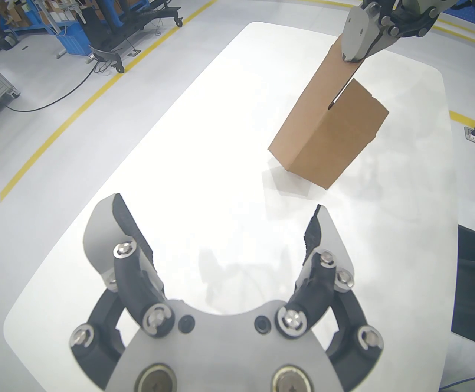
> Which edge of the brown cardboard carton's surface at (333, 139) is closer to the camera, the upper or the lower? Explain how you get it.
Normal (right, down, forward): (0.12, 0.55, -0.83)
Result: The upper edge
